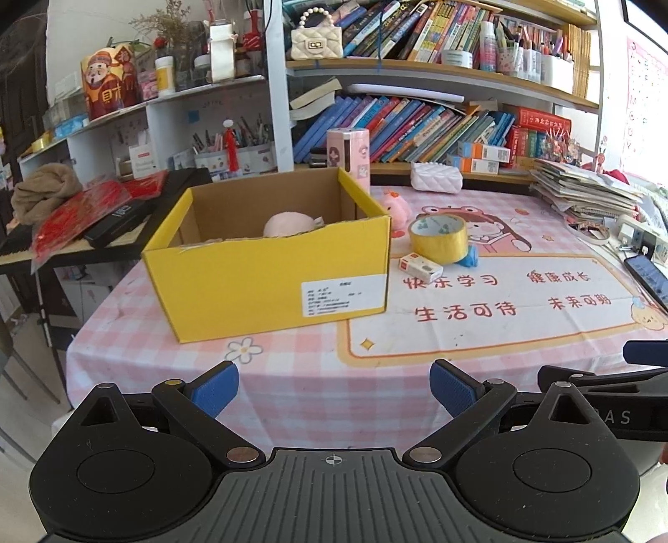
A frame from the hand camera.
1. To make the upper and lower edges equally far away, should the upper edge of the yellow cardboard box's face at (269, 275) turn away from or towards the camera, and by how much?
turn it away from the camera by 32°
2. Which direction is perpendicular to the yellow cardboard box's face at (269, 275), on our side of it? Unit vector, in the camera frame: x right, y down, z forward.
x=0.21, y=0.52, z=-0.83
